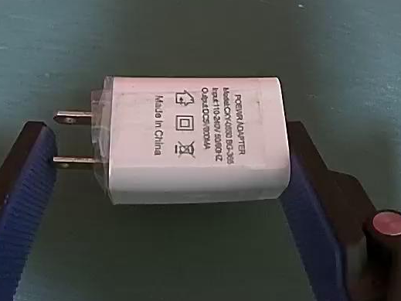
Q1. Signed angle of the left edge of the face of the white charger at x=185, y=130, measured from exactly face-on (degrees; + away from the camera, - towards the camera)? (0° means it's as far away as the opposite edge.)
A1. -5

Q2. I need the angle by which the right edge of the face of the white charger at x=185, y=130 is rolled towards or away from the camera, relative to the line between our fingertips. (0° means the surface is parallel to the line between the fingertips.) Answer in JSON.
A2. {"direction": "away", "degrees": 2}

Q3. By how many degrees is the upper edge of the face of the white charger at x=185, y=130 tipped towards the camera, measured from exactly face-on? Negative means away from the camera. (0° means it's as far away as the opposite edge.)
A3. -21

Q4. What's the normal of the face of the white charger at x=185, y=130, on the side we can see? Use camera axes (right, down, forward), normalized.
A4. x=0.11, y=-0.31, z=-0.94

